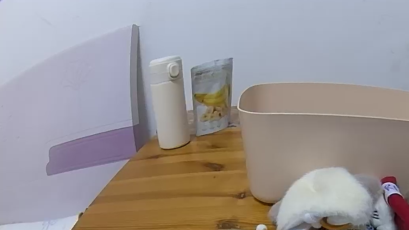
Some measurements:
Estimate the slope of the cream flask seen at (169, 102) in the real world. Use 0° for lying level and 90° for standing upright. 87 degrees
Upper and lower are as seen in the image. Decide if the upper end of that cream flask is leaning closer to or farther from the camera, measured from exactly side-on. closer to the camera
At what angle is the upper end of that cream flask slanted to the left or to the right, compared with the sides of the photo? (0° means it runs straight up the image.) 8 degrees to the left
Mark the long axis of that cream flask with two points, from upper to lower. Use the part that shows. (164, 57) and (176, 148)
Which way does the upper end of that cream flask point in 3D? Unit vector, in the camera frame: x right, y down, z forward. x=-0.13, y=-0.95, z=-0.29
